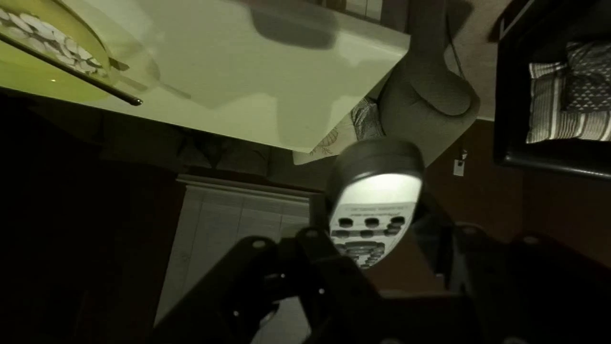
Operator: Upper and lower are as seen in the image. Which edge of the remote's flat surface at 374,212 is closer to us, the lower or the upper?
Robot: The upper edge.
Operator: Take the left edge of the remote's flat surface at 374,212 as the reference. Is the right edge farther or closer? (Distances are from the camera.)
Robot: Farther.
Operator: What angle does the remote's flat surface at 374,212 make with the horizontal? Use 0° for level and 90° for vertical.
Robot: 36 deg.
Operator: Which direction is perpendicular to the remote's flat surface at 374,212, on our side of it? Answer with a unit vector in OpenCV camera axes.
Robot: (0.11, 0.63, -0.77)
